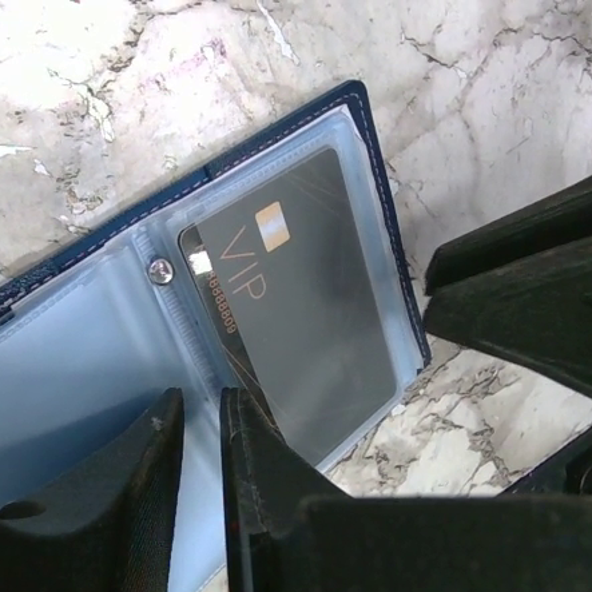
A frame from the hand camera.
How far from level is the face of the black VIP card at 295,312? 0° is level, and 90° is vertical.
2 degrees

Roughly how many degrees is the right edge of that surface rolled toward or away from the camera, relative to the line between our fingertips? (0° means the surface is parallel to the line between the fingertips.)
35 degrees away

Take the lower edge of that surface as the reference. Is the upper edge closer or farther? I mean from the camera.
closer

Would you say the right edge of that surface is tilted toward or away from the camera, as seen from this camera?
away

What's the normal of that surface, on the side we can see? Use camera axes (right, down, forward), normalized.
x=0.67, y=0.12, z=-0.73

